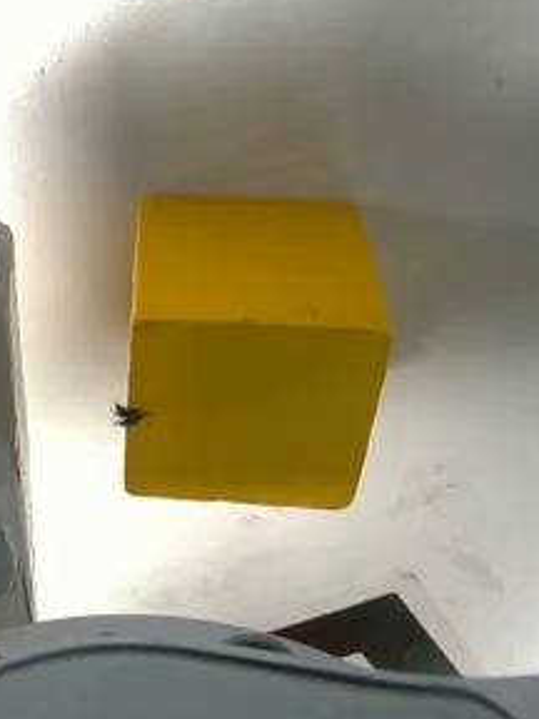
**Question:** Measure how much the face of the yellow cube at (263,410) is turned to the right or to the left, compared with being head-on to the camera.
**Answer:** 4 deg right

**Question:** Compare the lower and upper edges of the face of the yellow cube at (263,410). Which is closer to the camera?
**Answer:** Upper

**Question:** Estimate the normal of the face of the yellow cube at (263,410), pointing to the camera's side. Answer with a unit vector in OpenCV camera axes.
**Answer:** x=0.06, y=0.60, z=-0.80

